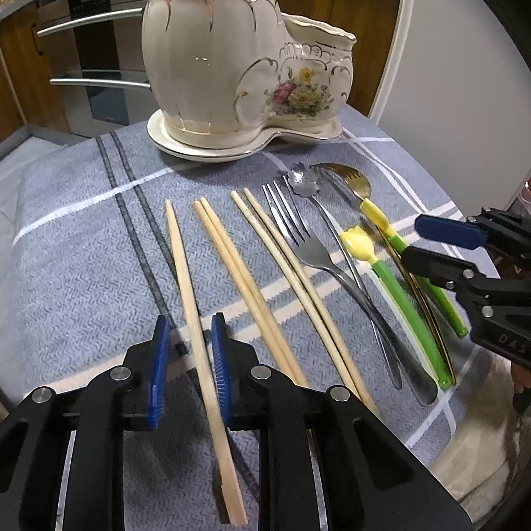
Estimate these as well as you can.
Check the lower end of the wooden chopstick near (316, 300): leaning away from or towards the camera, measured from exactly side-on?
towards

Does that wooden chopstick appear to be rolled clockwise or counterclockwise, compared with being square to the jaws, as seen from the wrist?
counterclockwise

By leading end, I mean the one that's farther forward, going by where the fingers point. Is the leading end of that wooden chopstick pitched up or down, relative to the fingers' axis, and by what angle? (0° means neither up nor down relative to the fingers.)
up by 43°

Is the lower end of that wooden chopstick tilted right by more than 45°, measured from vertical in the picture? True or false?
false

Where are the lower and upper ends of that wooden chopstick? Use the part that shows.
(374, 418) and (244, 188)

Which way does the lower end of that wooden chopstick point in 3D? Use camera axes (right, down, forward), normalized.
[0.47, 0.80, -0.36]

